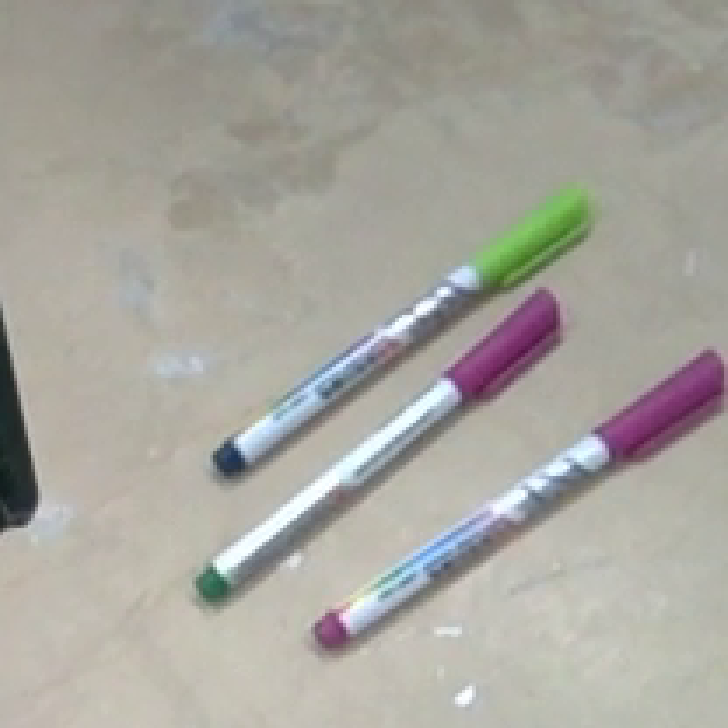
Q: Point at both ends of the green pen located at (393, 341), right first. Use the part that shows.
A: (591, 200) and (215, 469)
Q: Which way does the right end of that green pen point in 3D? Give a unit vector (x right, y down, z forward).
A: x=0.79, y=-0.54, z=0.30
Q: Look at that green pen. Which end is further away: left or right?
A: right
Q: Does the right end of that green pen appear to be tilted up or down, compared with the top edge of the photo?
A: up
